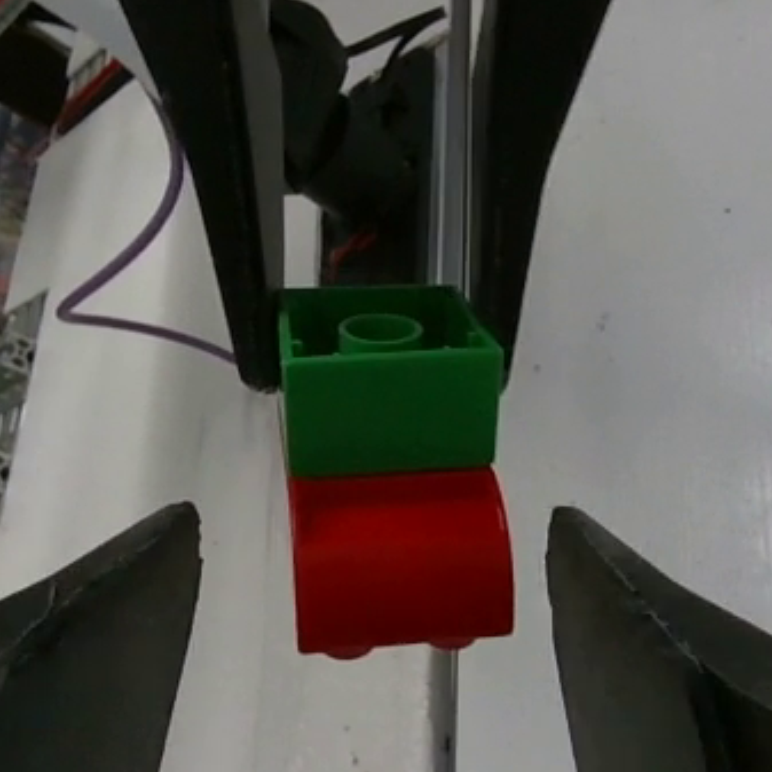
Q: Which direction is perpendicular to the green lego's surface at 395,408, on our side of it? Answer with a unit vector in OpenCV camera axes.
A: (0.13, 0.46, -0.88)
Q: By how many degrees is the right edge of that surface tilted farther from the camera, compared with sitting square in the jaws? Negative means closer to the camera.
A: 9
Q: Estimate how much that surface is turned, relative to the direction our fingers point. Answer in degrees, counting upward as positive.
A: 21
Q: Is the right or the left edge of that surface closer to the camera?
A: left
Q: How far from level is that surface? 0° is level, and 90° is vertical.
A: 70 deg
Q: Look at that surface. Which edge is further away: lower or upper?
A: lower
